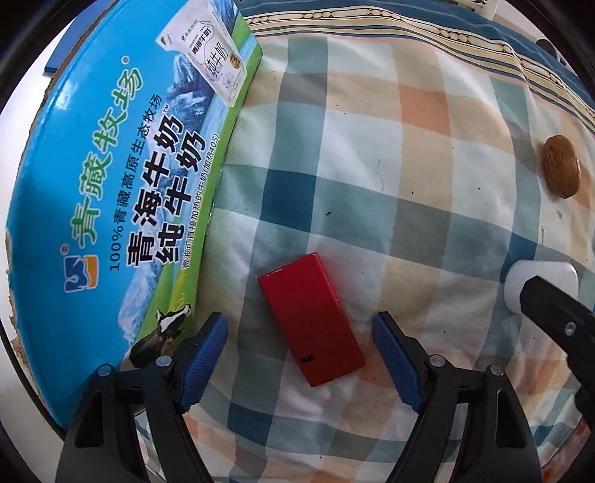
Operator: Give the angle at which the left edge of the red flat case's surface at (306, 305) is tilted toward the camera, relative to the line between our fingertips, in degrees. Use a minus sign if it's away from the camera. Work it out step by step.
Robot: Normal (right, down, forward): (-0.09, -0.09, -0.99)
Line between the fingertips: (1.00, 0.01, 0.01)
Result: -6
